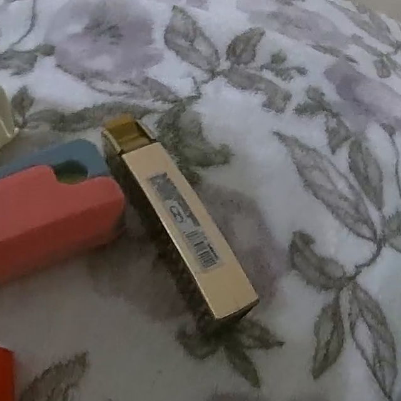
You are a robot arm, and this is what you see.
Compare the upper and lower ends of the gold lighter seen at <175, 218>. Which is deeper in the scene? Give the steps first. Ends: lower <232, 320>; upper <110, 120>
Axis, upper to lower (right, down, forward): x=0.50, y=0.77, z=-0.38
Result: upper
